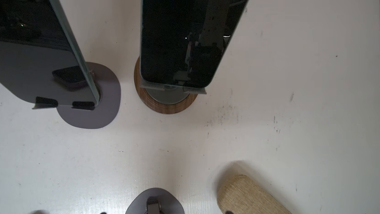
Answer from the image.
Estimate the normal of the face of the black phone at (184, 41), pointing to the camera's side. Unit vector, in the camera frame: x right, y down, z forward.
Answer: (0.12, 0.70, -0.70)
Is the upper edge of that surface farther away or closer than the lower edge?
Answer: closer
